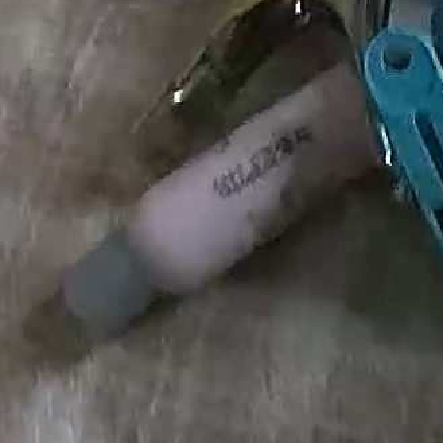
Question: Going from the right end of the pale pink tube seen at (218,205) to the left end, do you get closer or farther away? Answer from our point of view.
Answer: Farther away.

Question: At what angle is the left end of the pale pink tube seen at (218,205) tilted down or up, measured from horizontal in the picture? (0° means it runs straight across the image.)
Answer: 36° down.

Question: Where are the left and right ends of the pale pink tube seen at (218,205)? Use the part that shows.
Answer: (74,317) and (369,98)

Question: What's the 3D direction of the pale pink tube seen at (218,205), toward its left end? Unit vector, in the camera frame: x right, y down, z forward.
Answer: (-0.80, 0.55, 0.24)

